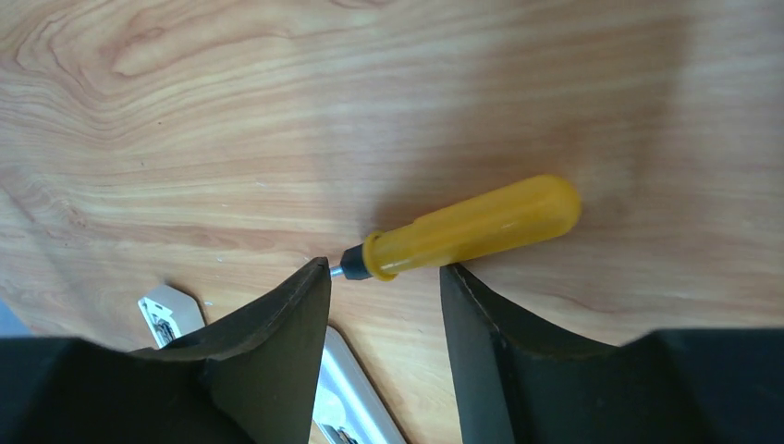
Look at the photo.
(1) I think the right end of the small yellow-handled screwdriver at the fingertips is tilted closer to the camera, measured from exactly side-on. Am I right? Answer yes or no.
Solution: yes
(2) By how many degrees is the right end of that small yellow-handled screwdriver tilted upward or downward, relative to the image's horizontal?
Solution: up by 17 degrees
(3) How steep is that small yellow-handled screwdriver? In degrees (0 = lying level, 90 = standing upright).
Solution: 6 degrees
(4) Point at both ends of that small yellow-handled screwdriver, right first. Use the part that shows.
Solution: (579,197) and (330,271)
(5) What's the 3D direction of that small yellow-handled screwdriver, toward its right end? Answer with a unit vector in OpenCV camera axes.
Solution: [0.80, -0.28, -0.53]
